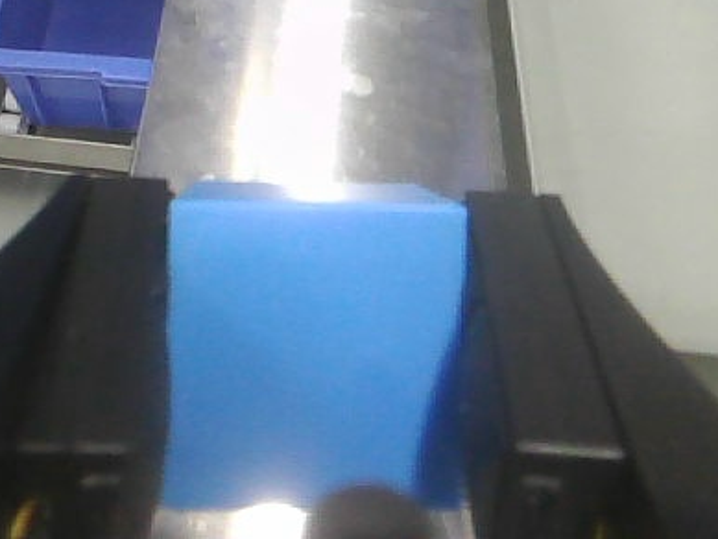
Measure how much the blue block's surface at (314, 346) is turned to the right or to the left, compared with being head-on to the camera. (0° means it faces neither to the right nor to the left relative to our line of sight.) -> 5 degrees right
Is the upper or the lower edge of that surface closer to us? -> upper
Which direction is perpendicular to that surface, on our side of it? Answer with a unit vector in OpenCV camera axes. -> x=0.12, y=0.33, z=-0.94
